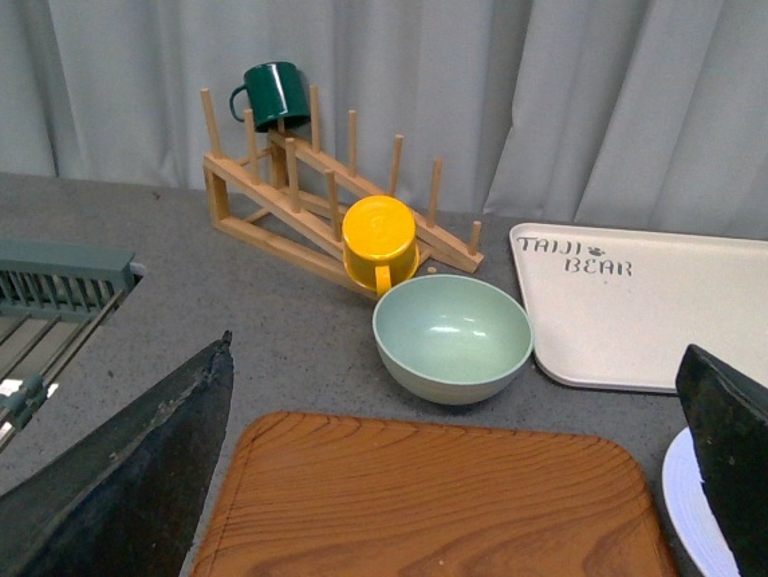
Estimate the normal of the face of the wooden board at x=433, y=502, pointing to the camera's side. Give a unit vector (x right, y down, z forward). x=0.05, y=-0.79, z=-0.61
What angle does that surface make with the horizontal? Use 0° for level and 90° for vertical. 3°
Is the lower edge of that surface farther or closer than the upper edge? closer
